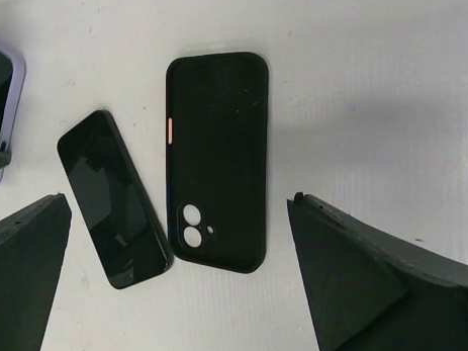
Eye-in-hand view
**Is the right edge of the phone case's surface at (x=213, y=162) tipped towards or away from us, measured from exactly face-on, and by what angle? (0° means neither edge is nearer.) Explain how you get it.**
Normal (right, down, forward): x=-0.42, y=0.15, z=-0.89
Result: 28 degrees towards us.

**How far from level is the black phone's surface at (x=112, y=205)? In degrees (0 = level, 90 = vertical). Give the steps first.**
Normal (right, down, forward): x=-0.42, y=0.13, z=-0.90
Up: x=-0.42, y=0.15, z=-0.90
Result: 1 degree.

